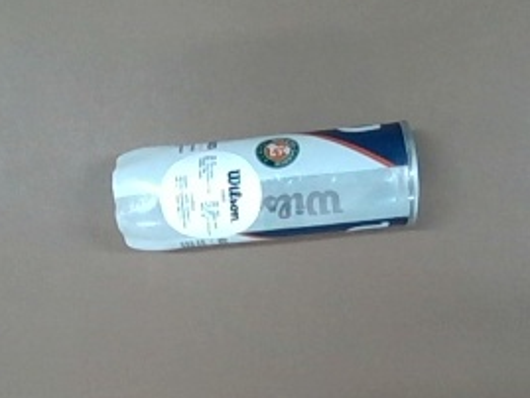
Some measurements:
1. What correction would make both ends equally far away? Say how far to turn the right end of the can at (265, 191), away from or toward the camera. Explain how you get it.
Ends: right (417, 172); left (115, 210)
Axis, left to right (right, down, forward): (0.99, -0.12, -0.03)
Result: Turn it away from the camera by 1 deg.
